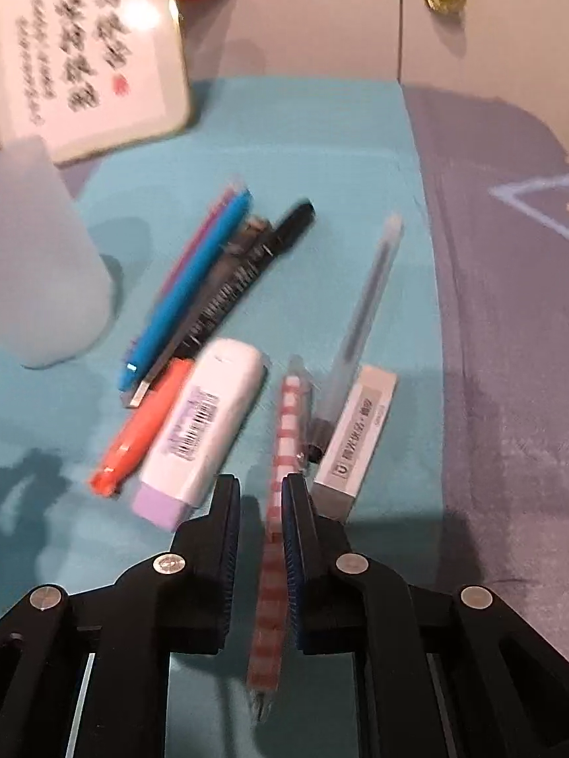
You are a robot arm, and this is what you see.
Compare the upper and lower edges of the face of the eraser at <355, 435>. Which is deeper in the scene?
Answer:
upper
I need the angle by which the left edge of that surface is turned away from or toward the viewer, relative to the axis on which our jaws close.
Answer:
10° away
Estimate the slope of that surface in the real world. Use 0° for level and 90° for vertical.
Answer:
6°
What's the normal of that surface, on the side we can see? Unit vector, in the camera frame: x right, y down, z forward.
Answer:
(-0.12, -0.57, -0.81)
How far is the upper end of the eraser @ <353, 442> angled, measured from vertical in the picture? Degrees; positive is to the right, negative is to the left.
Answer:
20
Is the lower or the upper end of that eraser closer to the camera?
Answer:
lower
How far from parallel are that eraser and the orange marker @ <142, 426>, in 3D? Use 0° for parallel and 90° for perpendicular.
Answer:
8°
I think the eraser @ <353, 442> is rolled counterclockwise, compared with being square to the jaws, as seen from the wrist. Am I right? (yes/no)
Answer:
no
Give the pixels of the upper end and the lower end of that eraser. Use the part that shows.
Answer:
<379, 367> and <325, 516>
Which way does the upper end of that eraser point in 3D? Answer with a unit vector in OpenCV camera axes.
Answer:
(0.38, -0.79, 0.48)
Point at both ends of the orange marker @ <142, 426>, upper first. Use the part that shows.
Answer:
<189, 357> and <98, 496>
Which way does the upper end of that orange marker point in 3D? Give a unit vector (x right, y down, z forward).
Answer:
(0.47, -0.81, 0.36)
